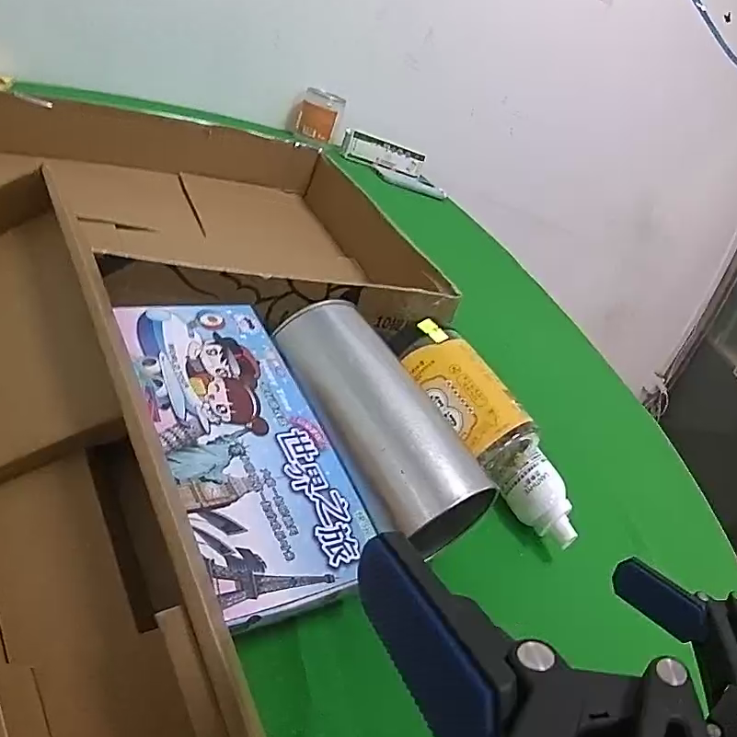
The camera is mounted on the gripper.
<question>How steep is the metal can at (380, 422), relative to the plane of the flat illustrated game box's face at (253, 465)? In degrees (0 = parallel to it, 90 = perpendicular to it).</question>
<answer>3 degrees.</answer>
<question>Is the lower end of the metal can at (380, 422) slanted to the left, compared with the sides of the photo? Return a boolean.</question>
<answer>False</answer>
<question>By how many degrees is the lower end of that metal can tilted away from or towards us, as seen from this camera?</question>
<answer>24 degrees towards.</answer>
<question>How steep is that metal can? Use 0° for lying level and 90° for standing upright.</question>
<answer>3 degrees.</answer>
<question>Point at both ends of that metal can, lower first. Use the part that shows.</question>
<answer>(455, 538) and (299, 310)</answer>
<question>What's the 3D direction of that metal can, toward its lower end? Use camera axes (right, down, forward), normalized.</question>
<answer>[0.55, 0.70, -0.46]</answer>
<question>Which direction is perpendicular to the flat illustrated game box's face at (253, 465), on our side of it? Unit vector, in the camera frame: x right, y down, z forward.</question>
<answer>[0.50, -0.66, -0.56]</answer>
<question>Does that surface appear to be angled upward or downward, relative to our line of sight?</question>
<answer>Up.</answer>
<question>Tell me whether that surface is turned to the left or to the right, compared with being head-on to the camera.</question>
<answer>Right.</answer>
